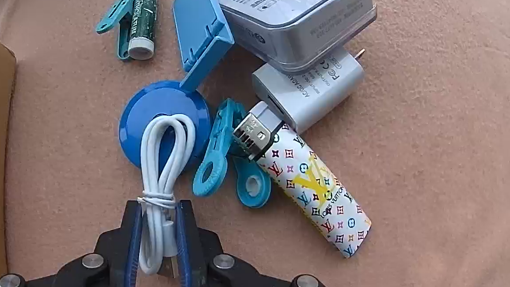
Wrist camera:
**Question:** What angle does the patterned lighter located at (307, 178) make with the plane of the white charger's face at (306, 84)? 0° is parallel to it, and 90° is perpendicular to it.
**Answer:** 11 deg

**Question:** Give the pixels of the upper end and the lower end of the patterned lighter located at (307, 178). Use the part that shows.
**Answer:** (247, 113) and (361, 247)

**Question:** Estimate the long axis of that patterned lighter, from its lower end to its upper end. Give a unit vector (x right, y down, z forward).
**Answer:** (-0.69, -0.72, 0.00)

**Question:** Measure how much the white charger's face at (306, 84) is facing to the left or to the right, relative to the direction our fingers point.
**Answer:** 24 deg left

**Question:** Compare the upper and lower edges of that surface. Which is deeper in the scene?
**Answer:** upper

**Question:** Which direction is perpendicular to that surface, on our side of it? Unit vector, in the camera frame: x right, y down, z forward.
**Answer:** (-0.02, -0.25, -0.97)

